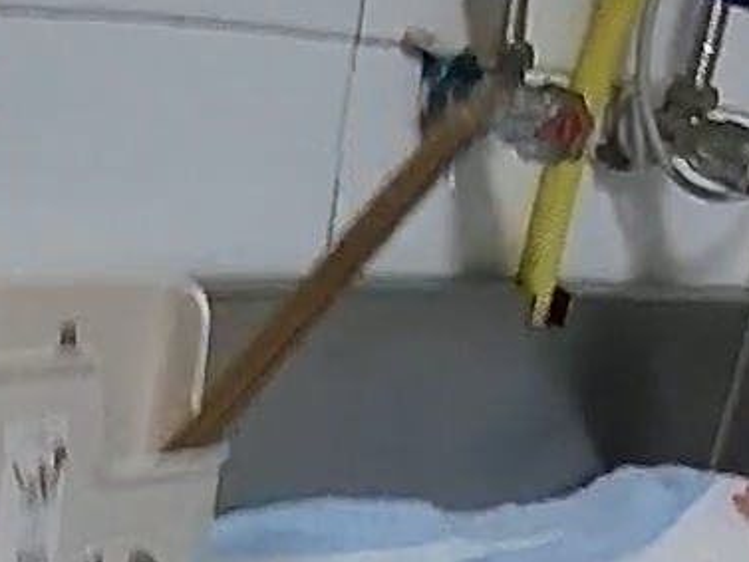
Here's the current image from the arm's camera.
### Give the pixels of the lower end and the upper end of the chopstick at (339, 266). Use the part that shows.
(176, 460) and (503, 76)

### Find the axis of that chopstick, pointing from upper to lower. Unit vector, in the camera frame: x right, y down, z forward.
(-0.60, 0.68, 0.42)

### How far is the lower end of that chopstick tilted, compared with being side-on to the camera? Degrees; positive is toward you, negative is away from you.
-27

